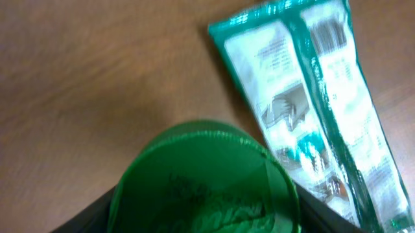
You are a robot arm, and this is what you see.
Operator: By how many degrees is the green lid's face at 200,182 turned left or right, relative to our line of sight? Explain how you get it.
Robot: Normal (right, down, forward): x=0.03, y=0.02, z=-1.00
Result: 0°
